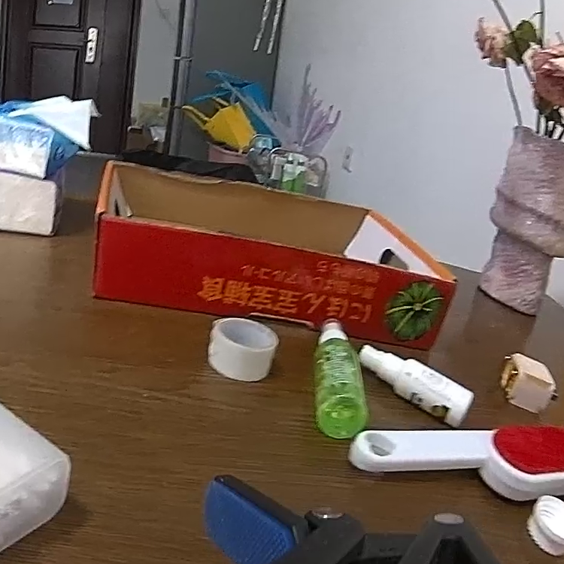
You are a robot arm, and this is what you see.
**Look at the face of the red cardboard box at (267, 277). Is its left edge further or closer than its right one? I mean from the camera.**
closer

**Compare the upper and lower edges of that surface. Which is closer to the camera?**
upper

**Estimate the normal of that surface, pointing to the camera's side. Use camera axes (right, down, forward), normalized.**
(0.22, 0.44, -0.87)

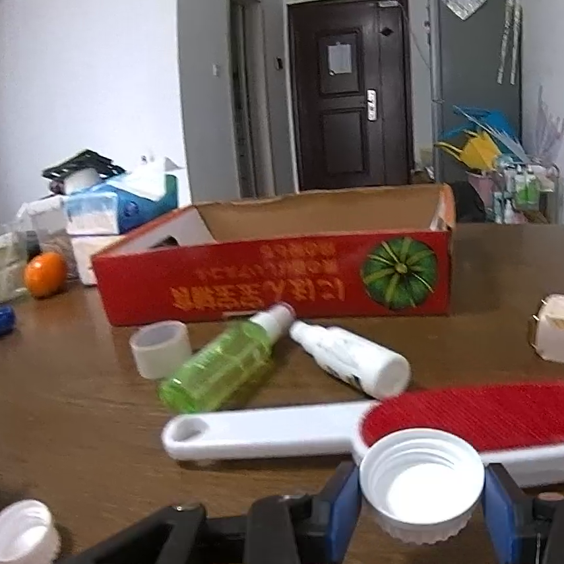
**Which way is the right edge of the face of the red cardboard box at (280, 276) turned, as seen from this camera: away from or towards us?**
towards

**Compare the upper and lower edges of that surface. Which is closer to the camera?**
upper

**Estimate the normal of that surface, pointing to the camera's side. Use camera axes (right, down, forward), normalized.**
(-0.27, 0.39, -0.88)

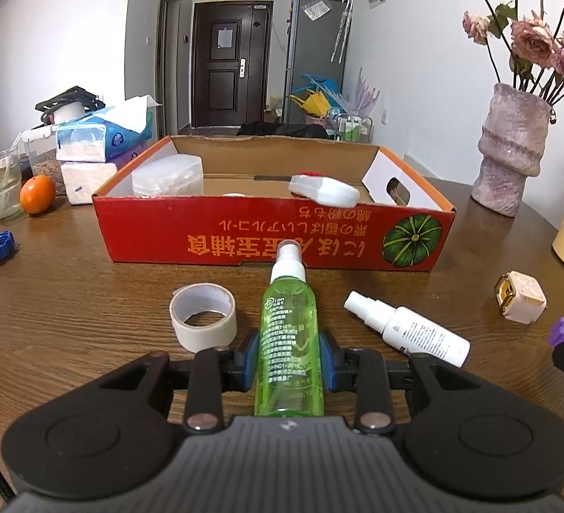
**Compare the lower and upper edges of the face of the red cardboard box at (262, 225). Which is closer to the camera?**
upper

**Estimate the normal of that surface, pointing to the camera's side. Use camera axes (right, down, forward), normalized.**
(0.03, 0.63, -0.78)

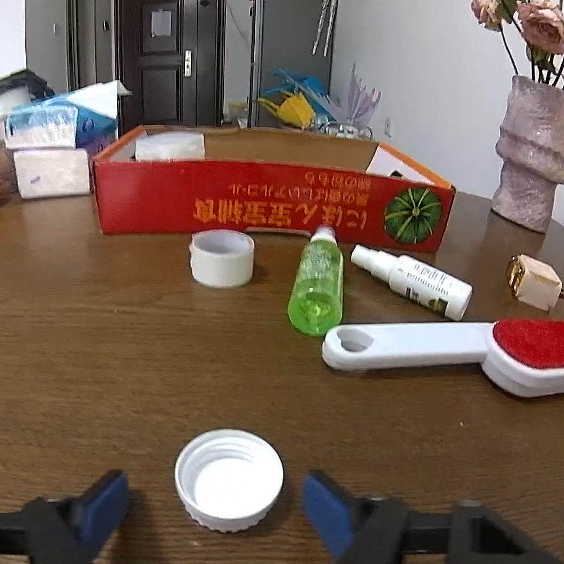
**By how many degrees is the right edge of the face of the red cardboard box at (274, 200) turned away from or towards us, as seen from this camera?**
5° away

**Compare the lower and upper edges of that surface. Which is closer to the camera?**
upper

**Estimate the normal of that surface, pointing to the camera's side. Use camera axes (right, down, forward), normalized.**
(0.10, 0.53, -0.84)

